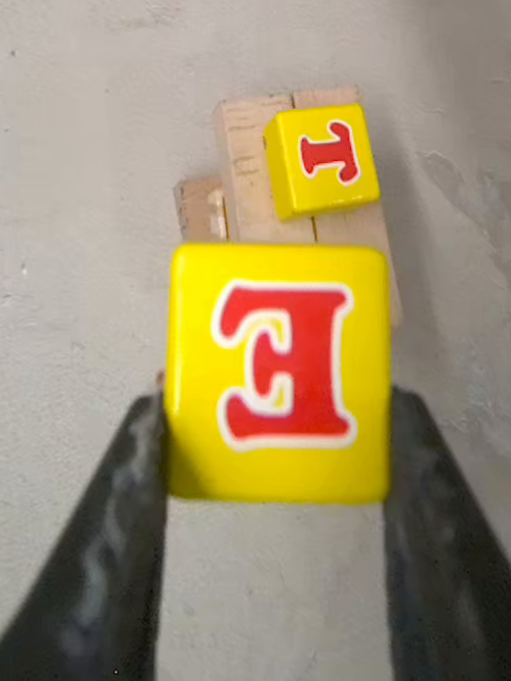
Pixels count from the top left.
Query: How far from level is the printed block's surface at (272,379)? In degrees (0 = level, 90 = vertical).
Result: 16°
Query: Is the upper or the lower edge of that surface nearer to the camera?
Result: the upper edge
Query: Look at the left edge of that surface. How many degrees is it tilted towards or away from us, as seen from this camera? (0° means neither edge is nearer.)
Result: 2° towards us
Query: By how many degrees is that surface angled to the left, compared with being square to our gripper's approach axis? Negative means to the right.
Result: -2
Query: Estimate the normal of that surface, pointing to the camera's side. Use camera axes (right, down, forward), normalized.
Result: x=0.01, y=0.13, z=-0.99
